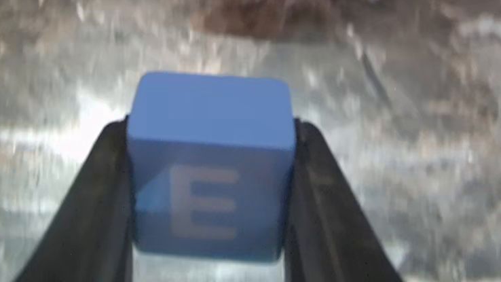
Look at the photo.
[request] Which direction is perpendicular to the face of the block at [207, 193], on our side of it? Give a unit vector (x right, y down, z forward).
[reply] x=-0.03, y=0.66, z=-0.75
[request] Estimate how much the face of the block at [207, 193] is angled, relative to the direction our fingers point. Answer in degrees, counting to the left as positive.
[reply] 6
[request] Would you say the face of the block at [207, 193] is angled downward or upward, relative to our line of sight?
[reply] down
